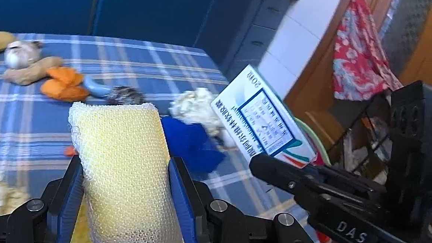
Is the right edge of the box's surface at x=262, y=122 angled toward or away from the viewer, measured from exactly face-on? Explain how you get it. Normal (right, down, forward): (-0.42, 0.08, -0.90)
Result: Toward the viewer.
